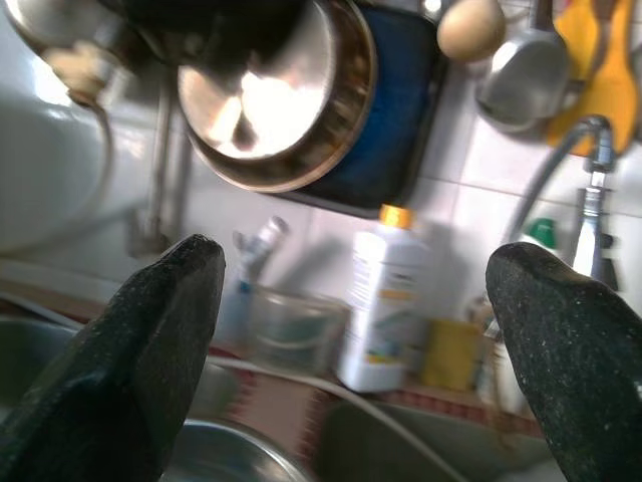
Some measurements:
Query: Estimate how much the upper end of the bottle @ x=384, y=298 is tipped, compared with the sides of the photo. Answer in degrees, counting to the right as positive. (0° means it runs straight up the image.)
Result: 9
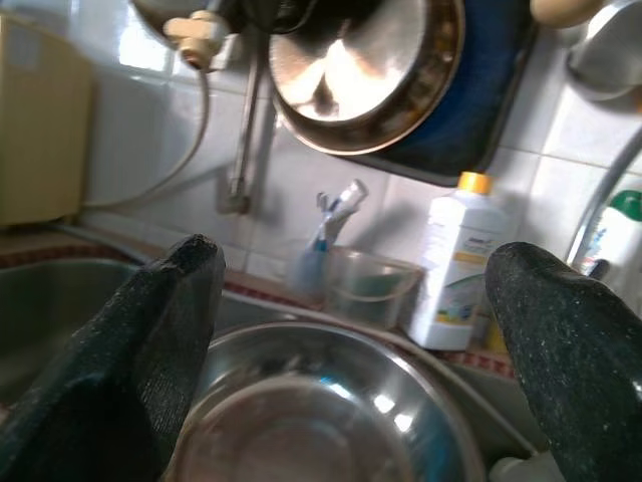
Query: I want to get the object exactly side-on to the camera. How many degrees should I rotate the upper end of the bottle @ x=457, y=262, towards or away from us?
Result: Turn it 5° away from us
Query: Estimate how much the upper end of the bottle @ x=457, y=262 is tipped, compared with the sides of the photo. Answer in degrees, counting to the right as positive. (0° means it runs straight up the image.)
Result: 13
